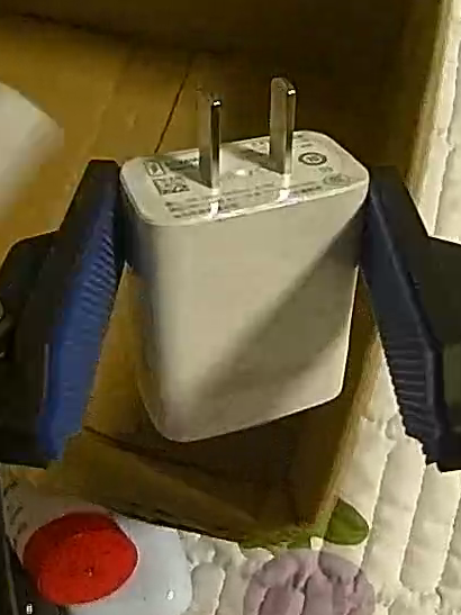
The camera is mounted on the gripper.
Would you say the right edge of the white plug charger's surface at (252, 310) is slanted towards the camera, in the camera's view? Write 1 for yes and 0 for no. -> 0
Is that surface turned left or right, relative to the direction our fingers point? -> right
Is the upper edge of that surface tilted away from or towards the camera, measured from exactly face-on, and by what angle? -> 36° towards
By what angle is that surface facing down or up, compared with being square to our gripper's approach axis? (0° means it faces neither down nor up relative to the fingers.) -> 5° up
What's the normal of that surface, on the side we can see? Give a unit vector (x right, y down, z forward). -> (0.24, 0.56, -0.79)
